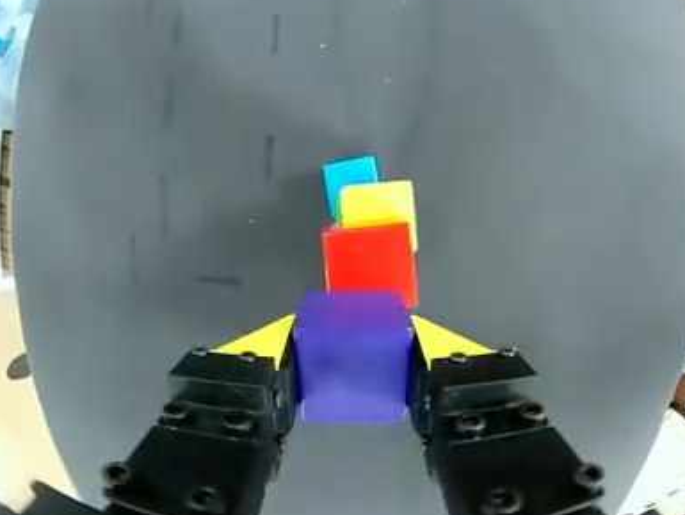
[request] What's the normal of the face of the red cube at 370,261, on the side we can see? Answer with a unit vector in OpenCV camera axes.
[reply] [-0.07, 0.18, -0.98]
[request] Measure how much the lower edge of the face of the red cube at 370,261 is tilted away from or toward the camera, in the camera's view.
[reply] 11° away
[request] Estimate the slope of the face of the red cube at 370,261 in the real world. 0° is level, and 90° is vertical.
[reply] 1°
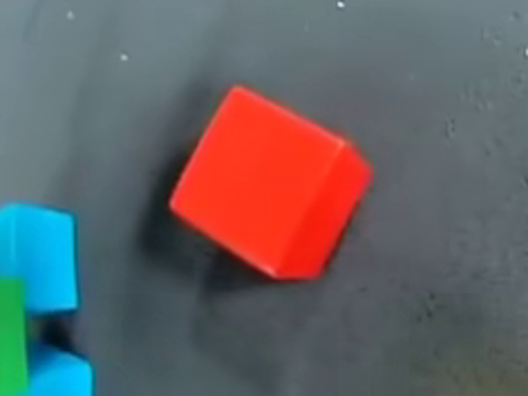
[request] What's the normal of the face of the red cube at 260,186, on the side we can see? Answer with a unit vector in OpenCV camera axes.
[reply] [-0.39, -0.18, -0.90]
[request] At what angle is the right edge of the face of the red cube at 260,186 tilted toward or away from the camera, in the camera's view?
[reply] 24° toward
